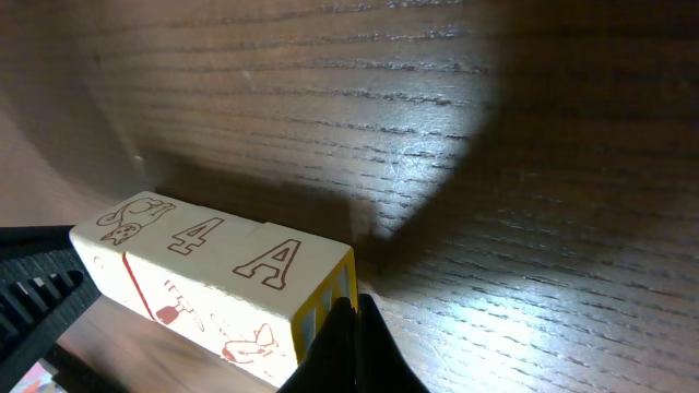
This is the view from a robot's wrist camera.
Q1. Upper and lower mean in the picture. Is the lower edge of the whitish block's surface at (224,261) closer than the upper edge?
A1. yes

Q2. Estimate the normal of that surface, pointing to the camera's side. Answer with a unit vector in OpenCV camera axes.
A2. x=-0.07, y=-0.85, z=-0.51

